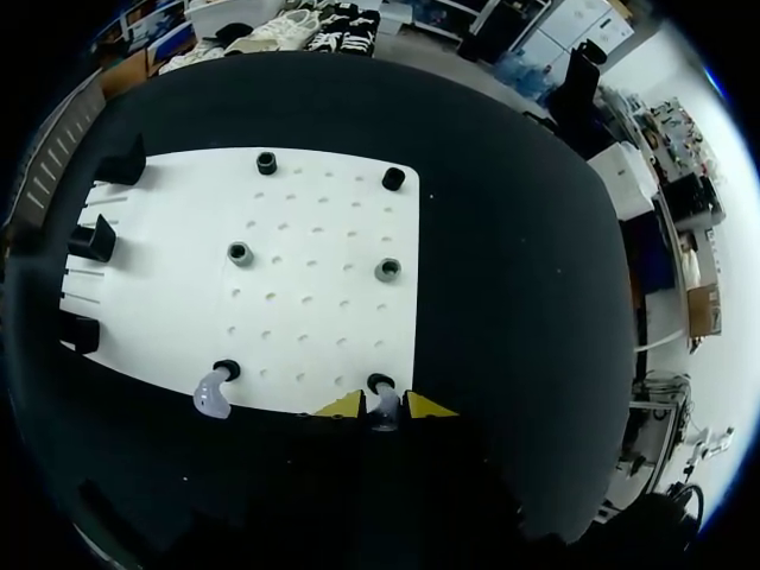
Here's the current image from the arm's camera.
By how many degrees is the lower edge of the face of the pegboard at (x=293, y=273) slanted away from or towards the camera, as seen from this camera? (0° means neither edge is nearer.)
towards the camera by 14 degrees
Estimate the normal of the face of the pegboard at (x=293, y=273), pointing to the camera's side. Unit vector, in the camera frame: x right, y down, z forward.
[0.24, -0.20, -0.95]
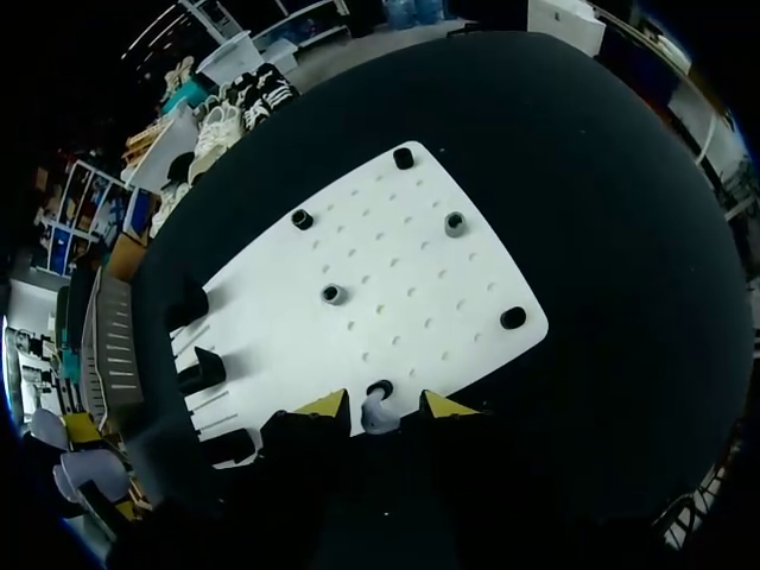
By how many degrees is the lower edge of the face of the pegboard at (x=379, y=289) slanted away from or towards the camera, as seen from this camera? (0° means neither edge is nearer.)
towards the camera by 12 degrees
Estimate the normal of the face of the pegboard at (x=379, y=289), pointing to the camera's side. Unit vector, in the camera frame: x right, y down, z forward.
[-0.26, -0.21, -0.94]
